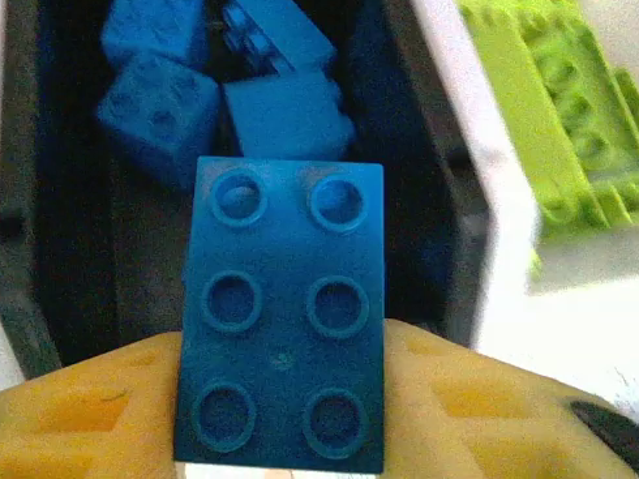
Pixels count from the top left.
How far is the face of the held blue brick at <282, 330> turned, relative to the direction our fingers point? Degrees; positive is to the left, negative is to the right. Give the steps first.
Normal (right, down, forward): (0.07, -0.09, -0.99)
Fingers: (-0.08, -0.56, 0.83)
Result: 1
